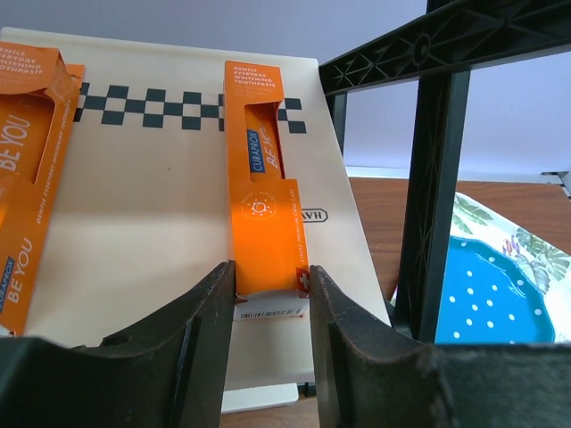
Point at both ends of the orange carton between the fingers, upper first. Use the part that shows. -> (245, 60) and (279, 317)
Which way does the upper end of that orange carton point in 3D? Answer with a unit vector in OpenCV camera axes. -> (-0.14, -0.81, 0.57)
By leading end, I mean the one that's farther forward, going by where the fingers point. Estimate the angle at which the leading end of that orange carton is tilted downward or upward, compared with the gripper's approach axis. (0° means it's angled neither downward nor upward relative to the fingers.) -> 7 degrees up
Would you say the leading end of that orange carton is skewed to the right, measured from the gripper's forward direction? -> no
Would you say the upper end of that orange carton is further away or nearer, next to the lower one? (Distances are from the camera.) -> further away
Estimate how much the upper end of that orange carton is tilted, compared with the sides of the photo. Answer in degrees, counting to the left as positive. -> 7
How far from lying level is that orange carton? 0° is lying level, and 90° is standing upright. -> 3 degrees
